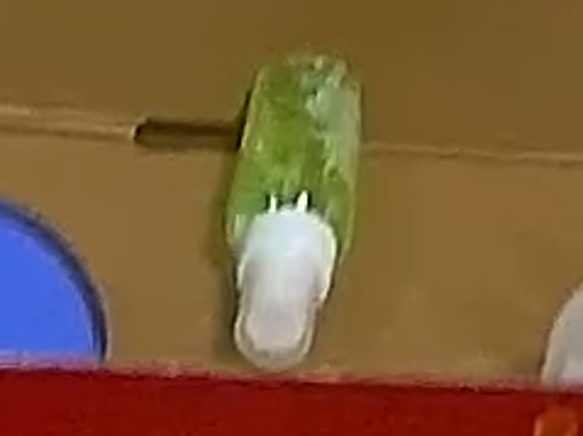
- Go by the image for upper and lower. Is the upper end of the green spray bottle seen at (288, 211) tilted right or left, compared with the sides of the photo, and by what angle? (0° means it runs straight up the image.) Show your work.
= Ends: upper (304, 52); lower (269, 369)
Result: right by 6 degrees
